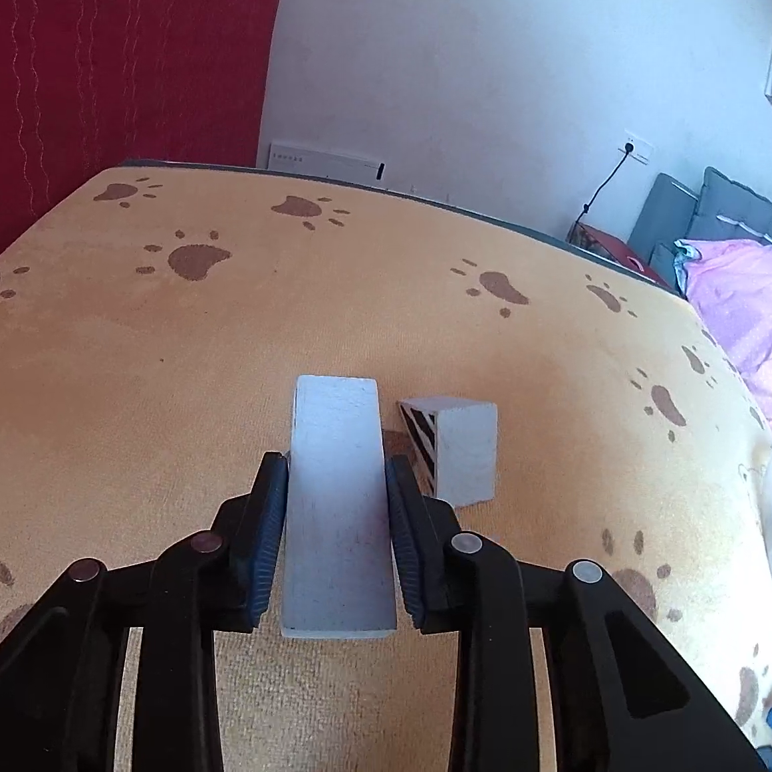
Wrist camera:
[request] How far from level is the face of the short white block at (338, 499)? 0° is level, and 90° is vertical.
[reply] 5°
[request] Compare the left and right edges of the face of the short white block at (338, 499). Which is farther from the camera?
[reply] right
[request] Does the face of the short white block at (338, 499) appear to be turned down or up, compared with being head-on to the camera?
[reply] up
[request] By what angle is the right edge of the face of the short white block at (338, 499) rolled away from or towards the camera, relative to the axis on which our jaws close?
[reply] away by 6°
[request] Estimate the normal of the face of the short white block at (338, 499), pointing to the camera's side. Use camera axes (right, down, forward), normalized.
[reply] [0.22, -0.61, -0.76]
